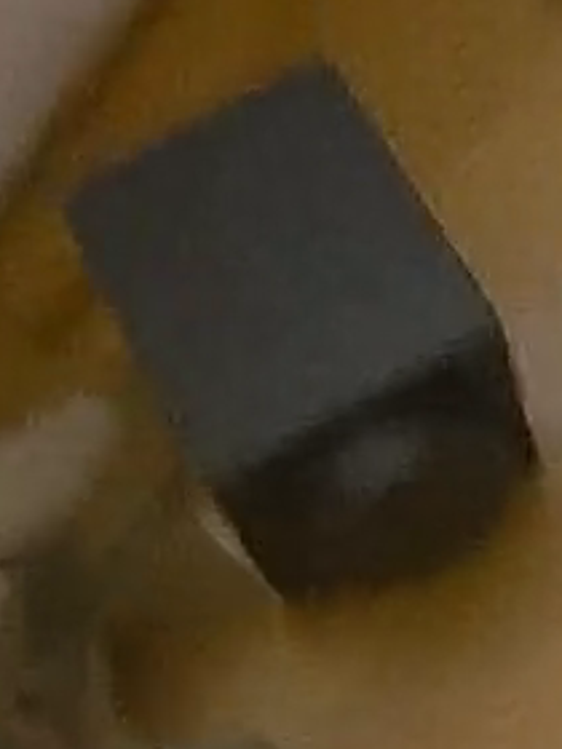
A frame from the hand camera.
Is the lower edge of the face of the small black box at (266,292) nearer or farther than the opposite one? nearer
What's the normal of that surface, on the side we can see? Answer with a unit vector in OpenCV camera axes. x=-0.23, y=-0.47, z=-0.85
